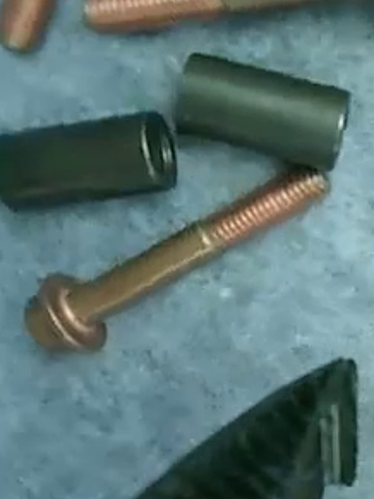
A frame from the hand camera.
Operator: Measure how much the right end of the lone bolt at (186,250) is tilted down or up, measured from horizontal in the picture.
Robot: 29 deg up
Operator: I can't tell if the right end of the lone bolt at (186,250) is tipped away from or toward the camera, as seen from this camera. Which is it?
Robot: toward
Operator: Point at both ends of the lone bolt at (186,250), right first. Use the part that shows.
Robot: (325,174) and (31,335)
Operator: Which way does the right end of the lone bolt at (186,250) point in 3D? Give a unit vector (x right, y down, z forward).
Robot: [0.82, -0.47, -0.32]
